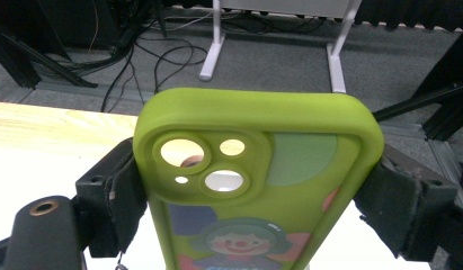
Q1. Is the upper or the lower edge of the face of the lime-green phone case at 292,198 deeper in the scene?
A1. Lower

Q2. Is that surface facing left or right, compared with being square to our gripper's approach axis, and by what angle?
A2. 0 degrees

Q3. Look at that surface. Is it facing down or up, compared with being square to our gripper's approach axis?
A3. Down

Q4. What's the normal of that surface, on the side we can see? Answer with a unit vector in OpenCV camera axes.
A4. [0.02, 0.60, -0.80]

